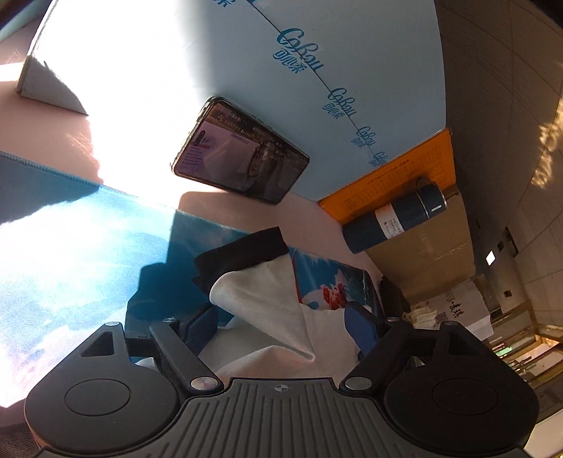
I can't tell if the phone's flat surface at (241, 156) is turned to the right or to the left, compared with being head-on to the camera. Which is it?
right
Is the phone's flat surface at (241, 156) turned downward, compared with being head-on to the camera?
yep
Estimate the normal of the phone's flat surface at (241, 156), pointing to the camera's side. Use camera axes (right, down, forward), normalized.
x=0.61, y=0.63, z=-0.48
